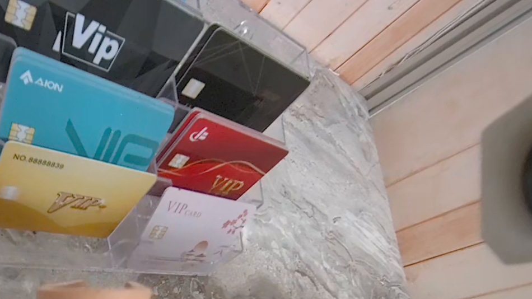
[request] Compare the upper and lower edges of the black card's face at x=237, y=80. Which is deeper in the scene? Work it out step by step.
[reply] Normal (right, down, forward): x=0.43, y=0.75, z=-0.51
Result: the lower edge
